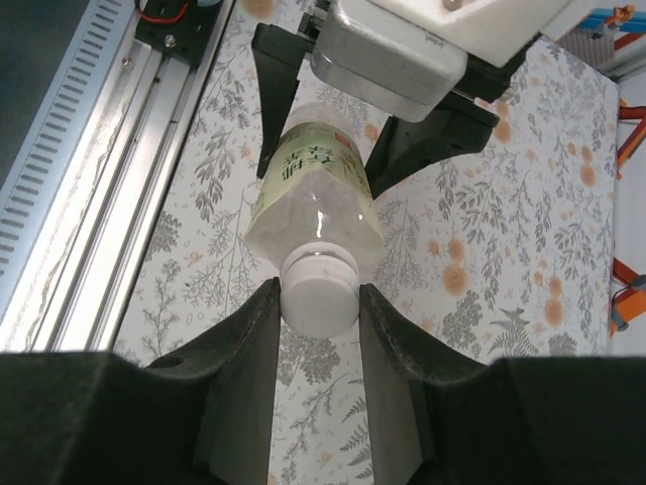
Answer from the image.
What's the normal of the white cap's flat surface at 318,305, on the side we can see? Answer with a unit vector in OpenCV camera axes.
[-0.08, 0.44, -0.89]

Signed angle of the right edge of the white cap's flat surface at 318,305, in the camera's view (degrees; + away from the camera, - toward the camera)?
-6

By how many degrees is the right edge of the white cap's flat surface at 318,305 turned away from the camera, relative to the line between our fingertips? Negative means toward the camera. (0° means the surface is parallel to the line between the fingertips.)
-4

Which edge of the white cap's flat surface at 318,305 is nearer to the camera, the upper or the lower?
The upper edge.

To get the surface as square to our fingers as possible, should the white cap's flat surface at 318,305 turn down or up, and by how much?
Turn it 24 degrees down.

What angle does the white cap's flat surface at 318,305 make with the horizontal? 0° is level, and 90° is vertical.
44 degrees.

